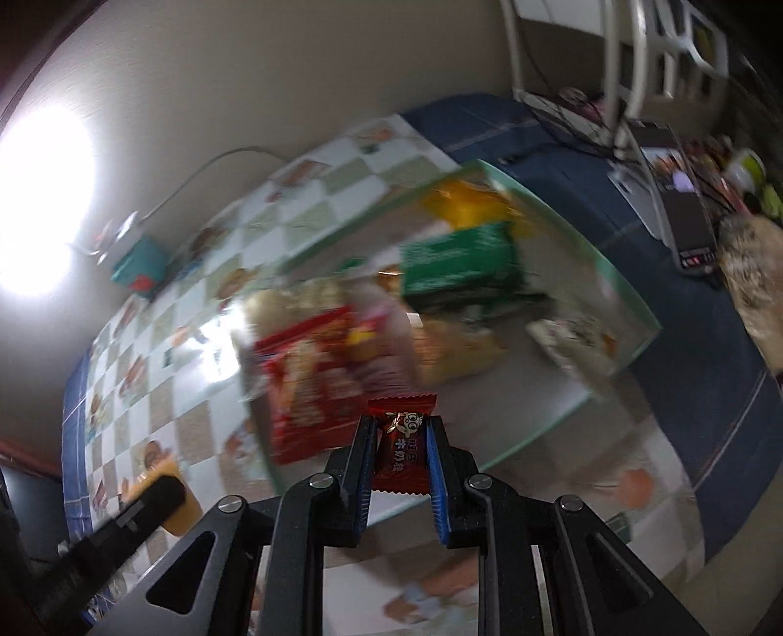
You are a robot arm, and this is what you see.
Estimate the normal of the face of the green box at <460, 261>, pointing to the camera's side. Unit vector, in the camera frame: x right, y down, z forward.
x=-0.45, y=-0.42, z=-0.79
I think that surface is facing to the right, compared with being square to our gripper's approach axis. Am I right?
Nope.
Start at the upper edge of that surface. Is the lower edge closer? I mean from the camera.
Yep.
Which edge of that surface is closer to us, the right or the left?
The right edge.
